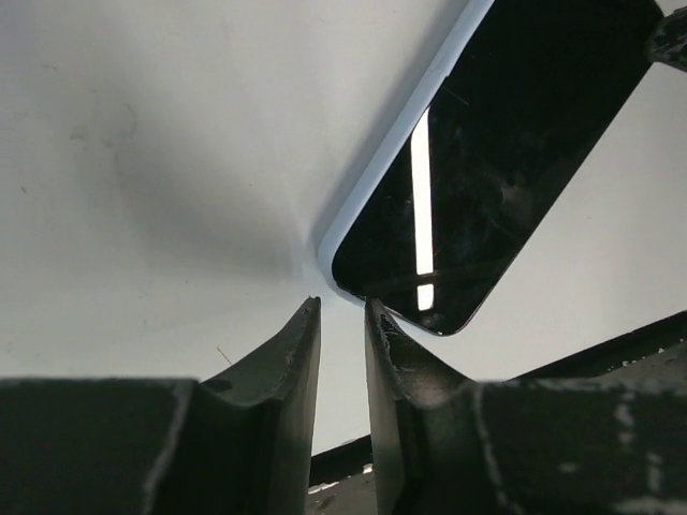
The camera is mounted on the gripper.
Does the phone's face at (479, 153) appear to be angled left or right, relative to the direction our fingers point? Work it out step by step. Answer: Normal (right, down, forward): (0.33, 0.39, -0.86)
Fingers: (0.00, -0.77, 0.63)
Result: right
